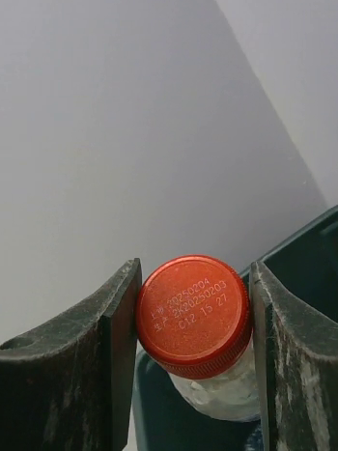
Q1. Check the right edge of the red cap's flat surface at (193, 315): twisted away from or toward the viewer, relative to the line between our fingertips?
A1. Toward the viewer.

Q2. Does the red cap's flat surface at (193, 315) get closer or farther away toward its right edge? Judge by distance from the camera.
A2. Closer.

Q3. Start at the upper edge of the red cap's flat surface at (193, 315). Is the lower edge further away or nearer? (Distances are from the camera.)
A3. Nearer.

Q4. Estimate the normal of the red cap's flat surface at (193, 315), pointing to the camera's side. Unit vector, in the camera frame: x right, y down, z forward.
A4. [-0.27, -0.51, -0.82]

